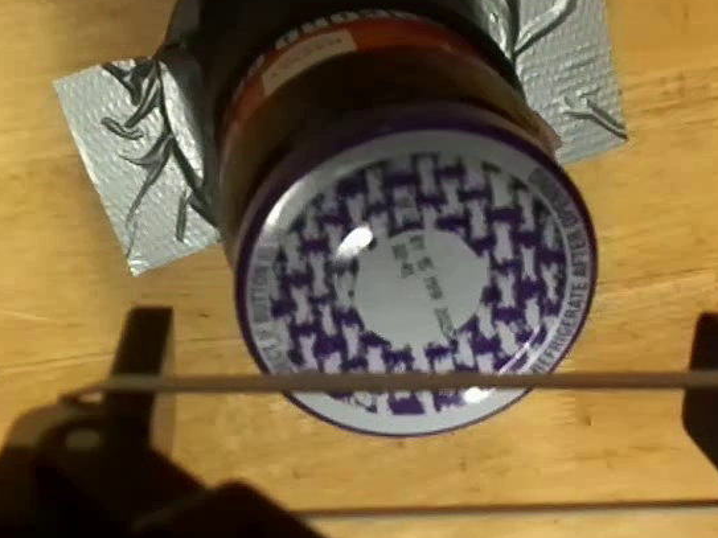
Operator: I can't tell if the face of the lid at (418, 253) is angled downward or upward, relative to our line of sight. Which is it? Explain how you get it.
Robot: Normal (right, down, forward): x=0.10, y=0.43, z=-0.90
Result: down
